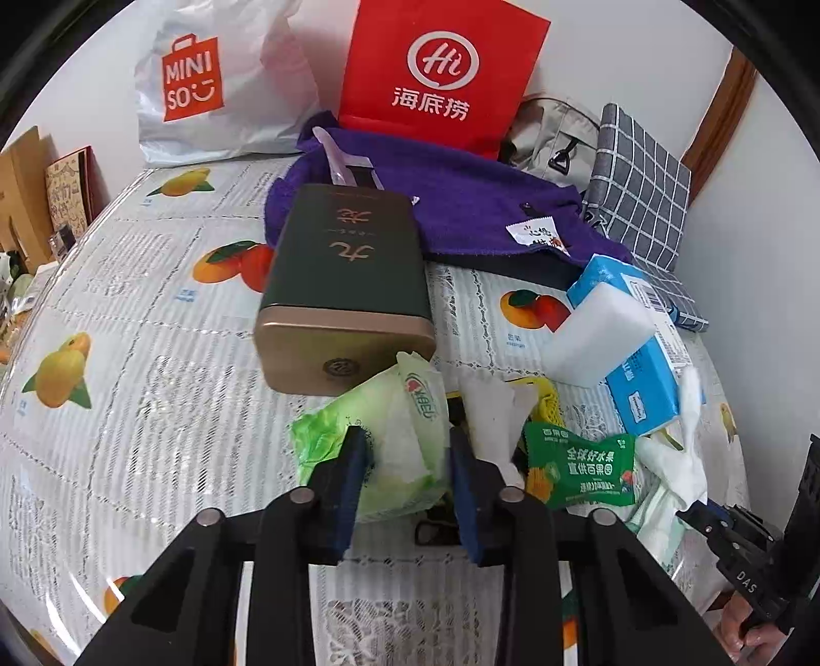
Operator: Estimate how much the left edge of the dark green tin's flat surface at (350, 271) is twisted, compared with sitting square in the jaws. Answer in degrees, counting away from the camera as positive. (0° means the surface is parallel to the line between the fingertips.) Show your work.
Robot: Normal (right, down, forward): x=0.24, y=-0.57, z=-0.78
Line between the fingertips: x=1.00, y=0.01, z=0.03
Result: -12
